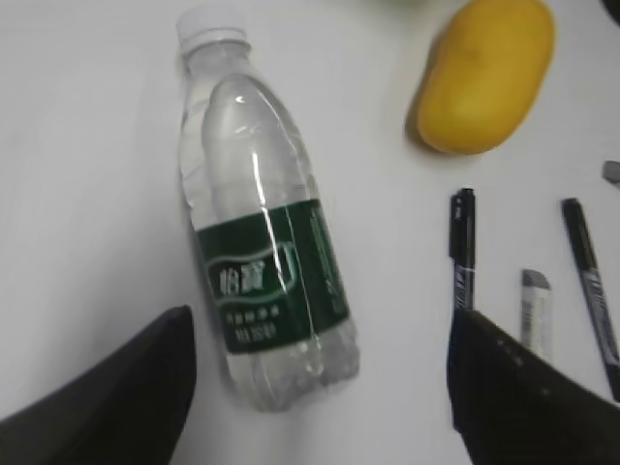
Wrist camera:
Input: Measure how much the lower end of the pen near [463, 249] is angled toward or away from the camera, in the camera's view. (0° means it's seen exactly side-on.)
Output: toward by 2°
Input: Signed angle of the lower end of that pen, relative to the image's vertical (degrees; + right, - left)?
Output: 1
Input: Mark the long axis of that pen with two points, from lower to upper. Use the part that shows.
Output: [464, 311] and [462, 188]
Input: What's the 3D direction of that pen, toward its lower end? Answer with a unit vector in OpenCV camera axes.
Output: (-0.02, 1.00, -0.07)
